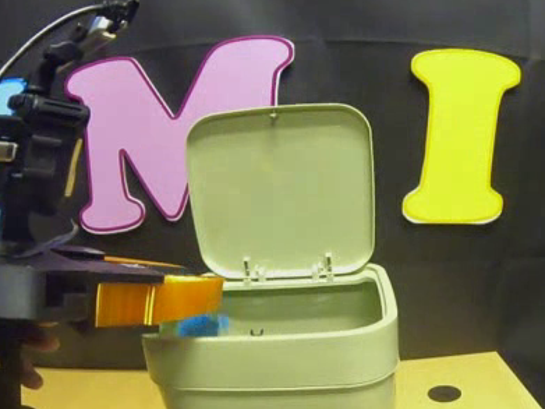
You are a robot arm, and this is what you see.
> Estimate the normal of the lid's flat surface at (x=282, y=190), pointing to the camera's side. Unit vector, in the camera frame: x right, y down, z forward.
[-0.17, 0.15, -0.97]
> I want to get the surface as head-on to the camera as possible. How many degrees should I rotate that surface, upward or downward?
Turn it upward by 7°.
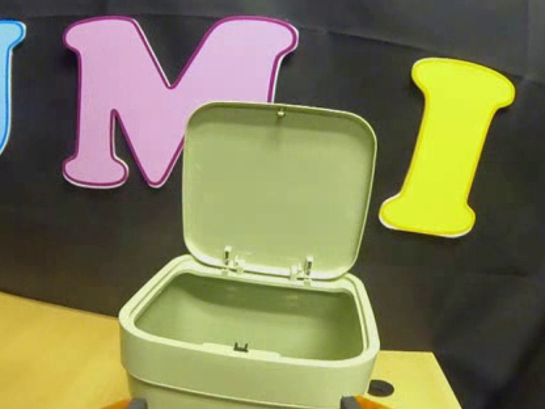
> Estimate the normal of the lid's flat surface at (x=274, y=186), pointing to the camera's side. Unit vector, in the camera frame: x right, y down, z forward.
[-0.11, 0.25, -0.96]
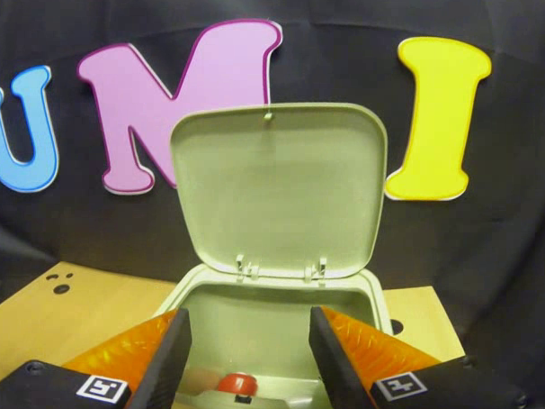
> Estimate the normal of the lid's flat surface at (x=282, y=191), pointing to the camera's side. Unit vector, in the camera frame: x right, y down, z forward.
[-0.16, 0.43, -0.89]
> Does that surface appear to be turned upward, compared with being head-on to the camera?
No.
